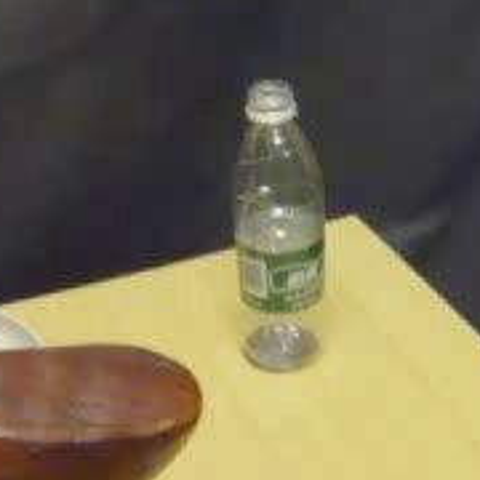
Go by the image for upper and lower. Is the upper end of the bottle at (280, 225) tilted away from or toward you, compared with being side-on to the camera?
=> toward
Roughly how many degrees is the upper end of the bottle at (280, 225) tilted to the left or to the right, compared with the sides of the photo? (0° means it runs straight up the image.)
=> 2° left
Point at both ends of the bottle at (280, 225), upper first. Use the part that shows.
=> (272, 80) and (279, 369)
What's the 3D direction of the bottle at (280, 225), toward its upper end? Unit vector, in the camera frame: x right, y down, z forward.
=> x=-0.04, y=-0.93, z=-0.38
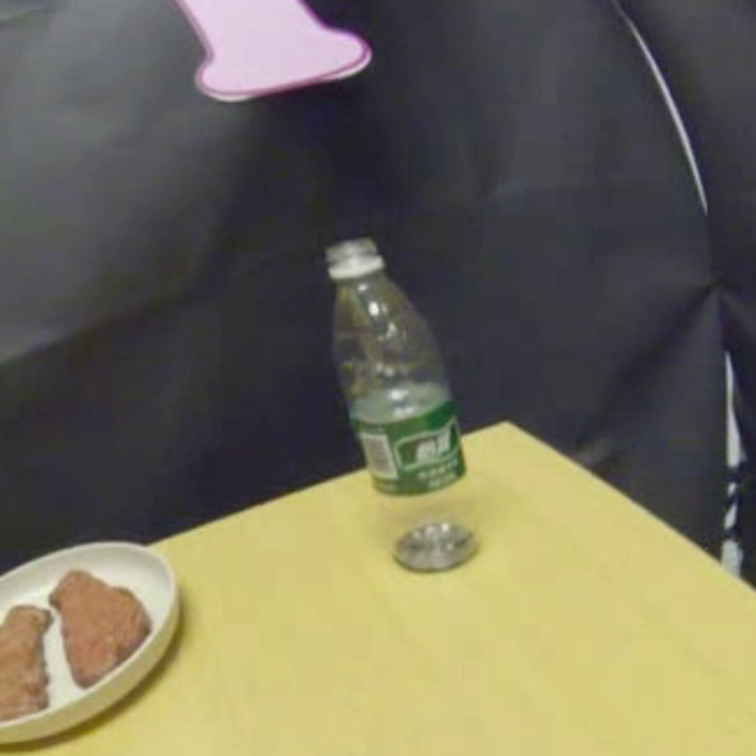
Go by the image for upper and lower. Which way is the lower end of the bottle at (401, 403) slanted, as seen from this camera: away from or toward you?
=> away
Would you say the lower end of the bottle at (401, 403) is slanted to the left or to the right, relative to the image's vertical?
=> right
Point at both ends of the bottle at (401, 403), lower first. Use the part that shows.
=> (436, 570) and (352, 240)
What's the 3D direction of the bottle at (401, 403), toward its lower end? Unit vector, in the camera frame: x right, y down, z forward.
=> x=0.21, y=0.97, z=0.14
